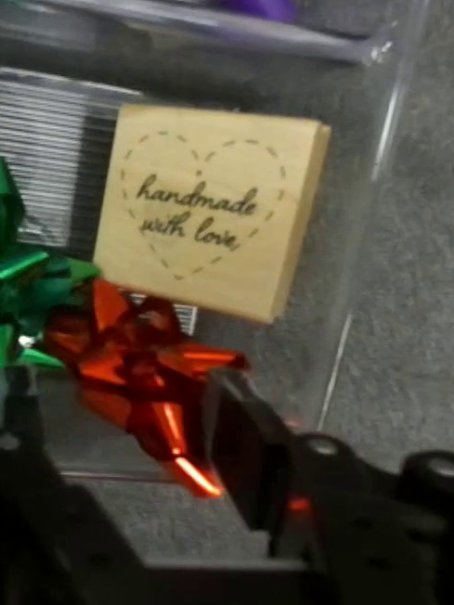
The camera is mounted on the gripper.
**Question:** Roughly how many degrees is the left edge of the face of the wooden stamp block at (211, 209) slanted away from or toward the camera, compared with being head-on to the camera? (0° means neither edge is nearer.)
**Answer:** Away from the camera by 14 deg

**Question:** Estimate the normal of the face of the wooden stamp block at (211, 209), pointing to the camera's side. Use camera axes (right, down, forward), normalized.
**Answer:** [-0.21, 0.09, -0.97]

